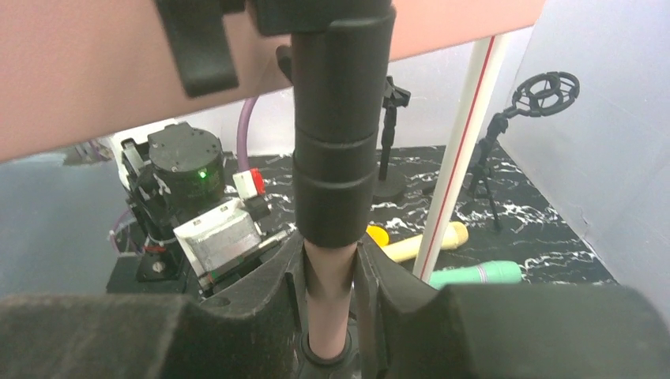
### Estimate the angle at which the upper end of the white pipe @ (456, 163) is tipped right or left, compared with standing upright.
0°

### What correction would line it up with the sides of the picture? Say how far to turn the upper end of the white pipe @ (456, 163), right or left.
turn it left by 17°

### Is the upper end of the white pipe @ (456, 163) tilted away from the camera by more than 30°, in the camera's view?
no

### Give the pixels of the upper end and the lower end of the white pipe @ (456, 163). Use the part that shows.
(495, 32) and (419, 279)

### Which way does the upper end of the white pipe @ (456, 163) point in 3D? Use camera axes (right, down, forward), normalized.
(0.01, -0.75, -0.66)

